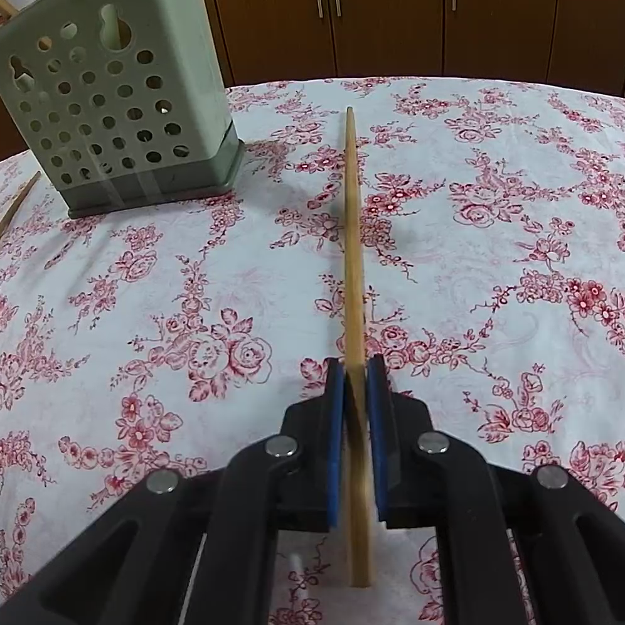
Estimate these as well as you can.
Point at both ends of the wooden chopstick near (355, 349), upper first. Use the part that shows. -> (349, 107) and (361, 587)
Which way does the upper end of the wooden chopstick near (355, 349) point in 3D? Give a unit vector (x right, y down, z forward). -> (0.05, -0.82, 0.57)
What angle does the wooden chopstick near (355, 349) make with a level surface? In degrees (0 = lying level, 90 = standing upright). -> 1 degree
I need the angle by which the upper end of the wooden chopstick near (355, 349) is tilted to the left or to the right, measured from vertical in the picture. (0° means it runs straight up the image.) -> 1 degree to the left
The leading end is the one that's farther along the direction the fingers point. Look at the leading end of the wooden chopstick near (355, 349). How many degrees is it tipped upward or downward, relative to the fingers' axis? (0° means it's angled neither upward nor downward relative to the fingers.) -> 35 degrees upward
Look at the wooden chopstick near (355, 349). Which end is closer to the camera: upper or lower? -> the lower end
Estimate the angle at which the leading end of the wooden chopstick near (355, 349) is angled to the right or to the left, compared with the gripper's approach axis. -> 1 degree to the left
